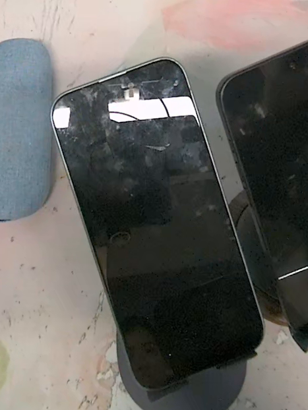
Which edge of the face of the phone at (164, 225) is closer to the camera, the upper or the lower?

Upper

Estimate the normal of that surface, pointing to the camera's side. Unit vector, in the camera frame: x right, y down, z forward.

[0.13, 0.22, -0.97]

